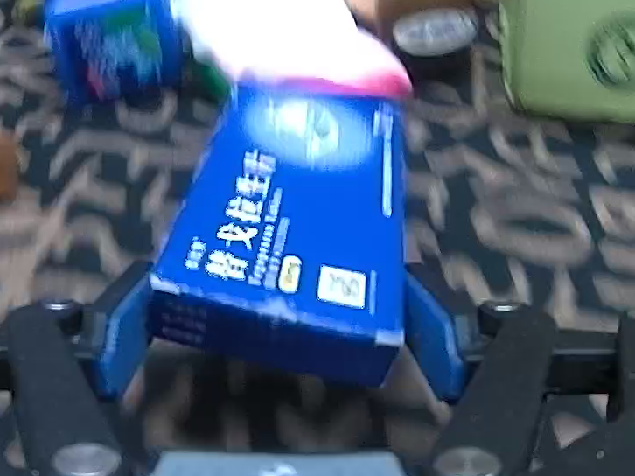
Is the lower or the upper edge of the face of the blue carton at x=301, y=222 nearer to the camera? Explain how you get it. Normal (right, down, forward): [0.17, -0.69, -0.71]
Result: The lower edge.
